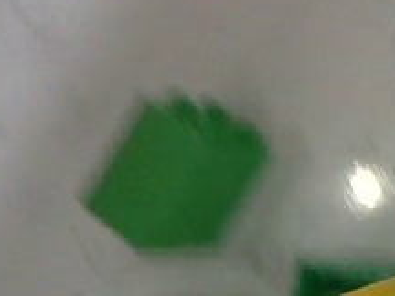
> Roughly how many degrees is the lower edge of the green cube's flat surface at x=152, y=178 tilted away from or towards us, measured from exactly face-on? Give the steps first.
Normal (right, down, forward): [-0.62, -0.09, -0.78]
Result: 5° towards
